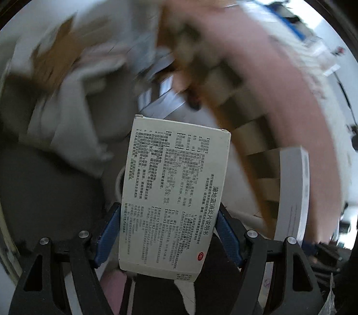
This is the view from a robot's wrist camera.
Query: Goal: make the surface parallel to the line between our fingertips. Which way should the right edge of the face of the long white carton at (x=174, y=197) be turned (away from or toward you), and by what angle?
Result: turn it away from me by 8°
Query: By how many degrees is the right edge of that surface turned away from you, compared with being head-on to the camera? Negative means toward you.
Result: -5
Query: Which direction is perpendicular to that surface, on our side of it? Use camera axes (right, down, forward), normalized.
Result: (-0.05, -0.08, -1.00)
